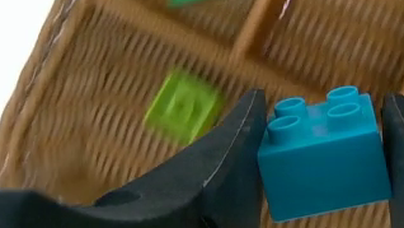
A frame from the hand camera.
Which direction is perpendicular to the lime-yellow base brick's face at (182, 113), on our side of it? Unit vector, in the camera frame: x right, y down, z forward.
(-0.44, 0.04, -0.90)
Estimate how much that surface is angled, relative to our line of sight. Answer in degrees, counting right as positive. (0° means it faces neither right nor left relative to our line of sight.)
-28
